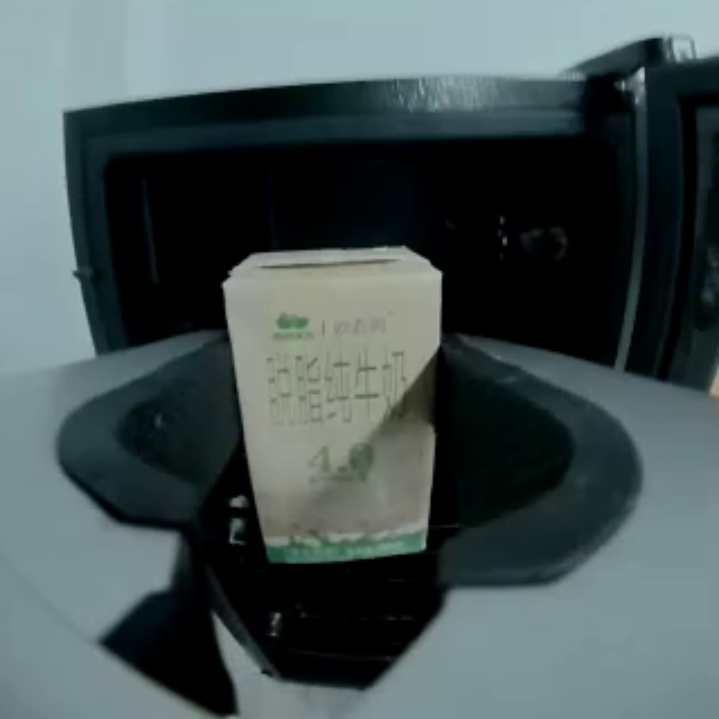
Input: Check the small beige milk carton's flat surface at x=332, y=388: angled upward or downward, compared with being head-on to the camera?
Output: Down.
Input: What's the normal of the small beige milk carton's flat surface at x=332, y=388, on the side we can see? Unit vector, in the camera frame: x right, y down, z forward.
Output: (0.10, 0.44, -0.89)
